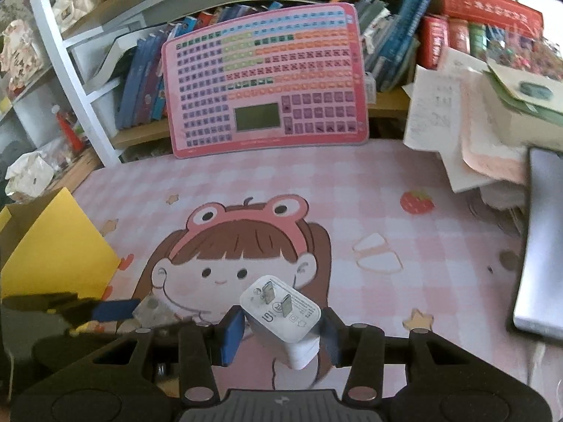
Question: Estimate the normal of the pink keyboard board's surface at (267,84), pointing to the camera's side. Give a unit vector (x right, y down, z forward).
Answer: x=-0.25, y=0.32, z=-0.91

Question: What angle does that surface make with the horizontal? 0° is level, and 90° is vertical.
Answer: 66 deg

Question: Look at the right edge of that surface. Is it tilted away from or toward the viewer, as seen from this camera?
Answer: toward the viewer

